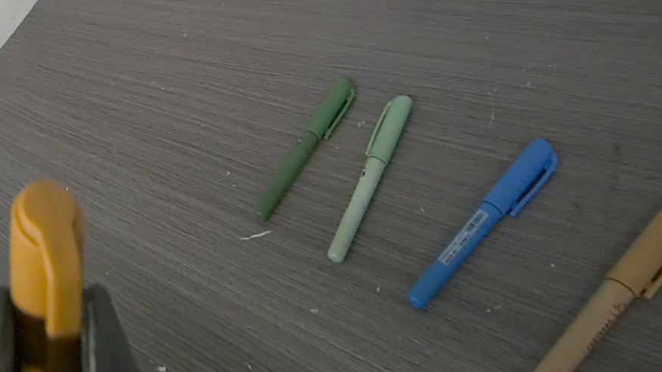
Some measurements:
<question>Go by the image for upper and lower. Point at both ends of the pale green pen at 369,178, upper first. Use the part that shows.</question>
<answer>404,95 and 334,262</answer>
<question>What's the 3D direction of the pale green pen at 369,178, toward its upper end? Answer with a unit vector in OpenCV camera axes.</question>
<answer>x=0.41, y=-0.83, z=0.38</answer>
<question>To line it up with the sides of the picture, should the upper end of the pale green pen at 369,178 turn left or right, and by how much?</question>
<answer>turn it left by 23 deg</answer>
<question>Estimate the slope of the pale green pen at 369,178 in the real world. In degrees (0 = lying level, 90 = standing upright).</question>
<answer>2 deg</answer>
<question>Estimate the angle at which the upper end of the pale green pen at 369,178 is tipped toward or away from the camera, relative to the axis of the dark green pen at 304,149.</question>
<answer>away by 2 deg</answer>
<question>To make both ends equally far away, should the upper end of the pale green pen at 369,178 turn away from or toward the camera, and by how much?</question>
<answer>turn it toward the camera by 25 deg</answer>
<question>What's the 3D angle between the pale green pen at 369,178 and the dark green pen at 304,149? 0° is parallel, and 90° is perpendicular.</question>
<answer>8 deg</answer>
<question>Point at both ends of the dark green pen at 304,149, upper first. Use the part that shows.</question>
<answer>351,80 and 258,217</answer>
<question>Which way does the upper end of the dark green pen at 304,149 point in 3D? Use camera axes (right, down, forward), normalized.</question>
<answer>x=0.52, y=-0.78, z=0.33</answer>
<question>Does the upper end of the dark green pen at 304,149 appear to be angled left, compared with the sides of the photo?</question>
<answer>no</answer>
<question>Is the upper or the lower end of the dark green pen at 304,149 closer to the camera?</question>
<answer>lower</answer>
